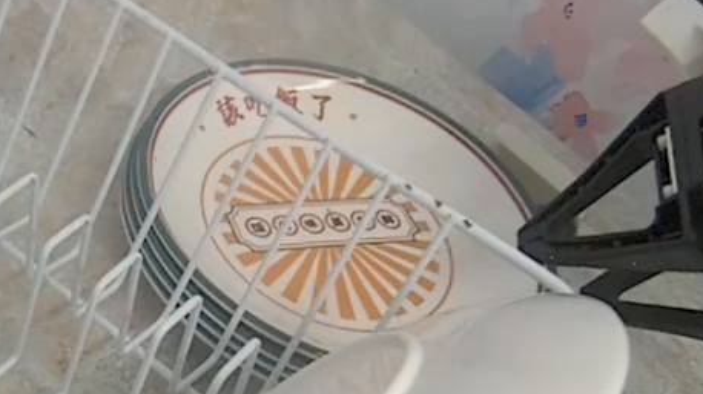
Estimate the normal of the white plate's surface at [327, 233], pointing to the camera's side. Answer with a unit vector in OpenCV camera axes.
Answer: (0.34, -0.71, -0.62)
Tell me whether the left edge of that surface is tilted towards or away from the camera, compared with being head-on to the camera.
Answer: Towards
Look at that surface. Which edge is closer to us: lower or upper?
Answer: Lower
